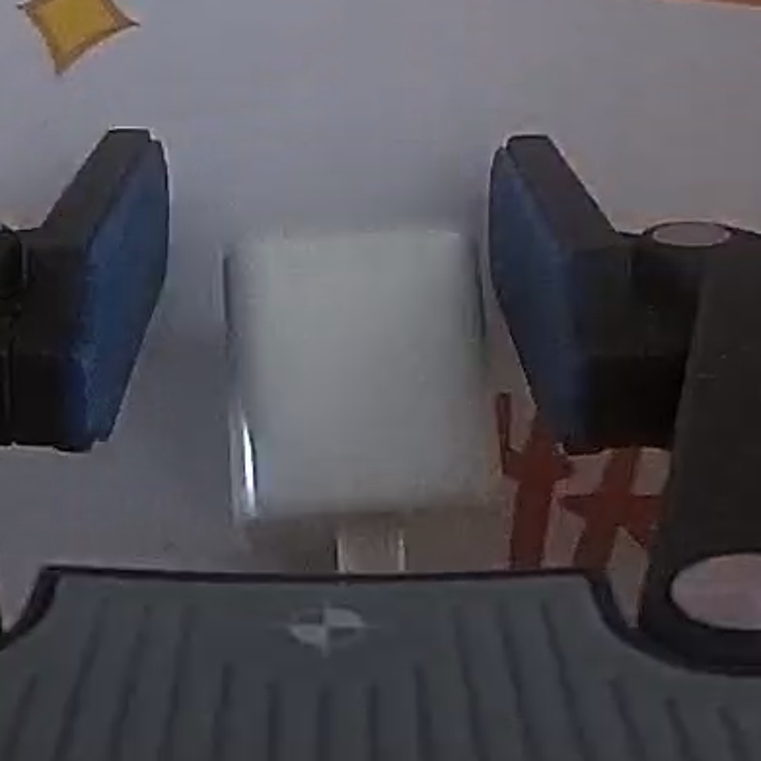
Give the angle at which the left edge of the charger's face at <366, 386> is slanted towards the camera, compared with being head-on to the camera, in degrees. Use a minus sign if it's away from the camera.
4
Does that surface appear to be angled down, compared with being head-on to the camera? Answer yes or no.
No
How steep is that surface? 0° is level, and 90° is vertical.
5°
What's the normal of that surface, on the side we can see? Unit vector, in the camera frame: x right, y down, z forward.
[0.07, -0.20, -0.98]
